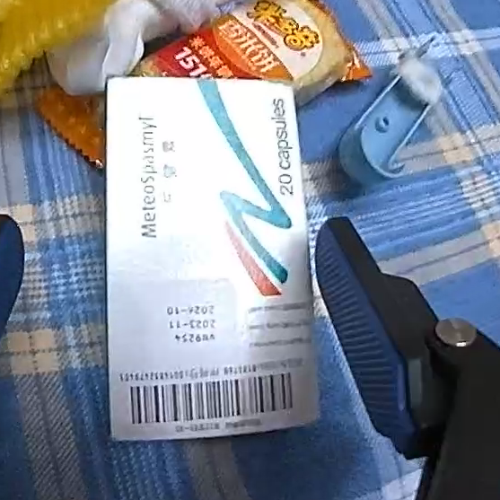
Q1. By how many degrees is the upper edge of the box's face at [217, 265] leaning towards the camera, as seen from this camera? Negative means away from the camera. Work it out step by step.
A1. Normal (right, down, forward): [0.26, -0.13, -0.96]
Result: -6

